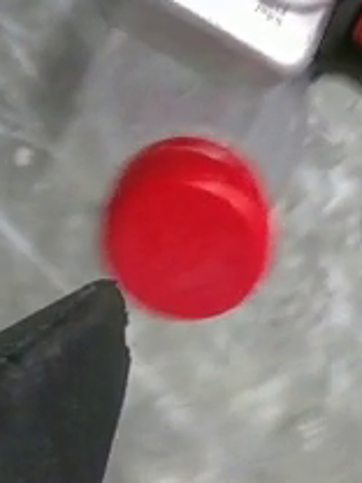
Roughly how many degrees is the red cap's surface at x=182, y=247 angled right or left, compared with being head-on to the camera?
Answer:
0 deg
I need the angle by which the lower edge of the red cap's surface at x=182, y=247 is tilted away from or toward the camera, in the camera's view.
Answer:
23 deg away
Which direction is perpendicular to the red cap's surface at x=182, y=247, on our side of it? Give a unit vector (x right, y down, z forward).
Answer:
(0.00, 0.39, -0.92)
